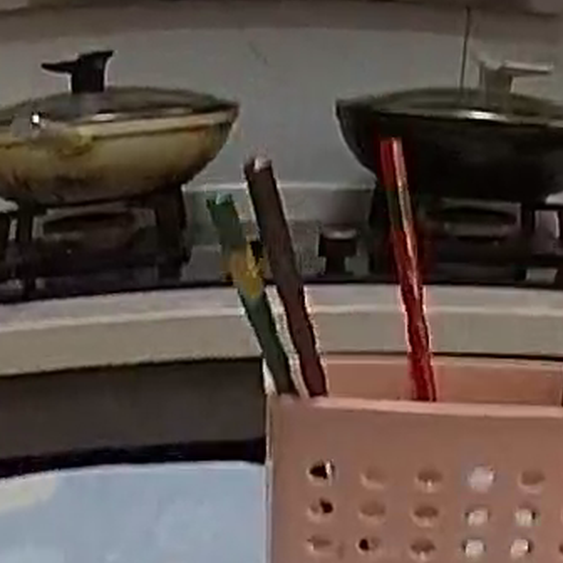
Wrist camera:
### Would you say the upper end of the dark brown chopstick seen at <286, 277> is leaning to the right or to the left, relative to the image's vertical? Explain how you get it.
Ends: upper <255, 158>; lower <319, 397>
Result: Left.

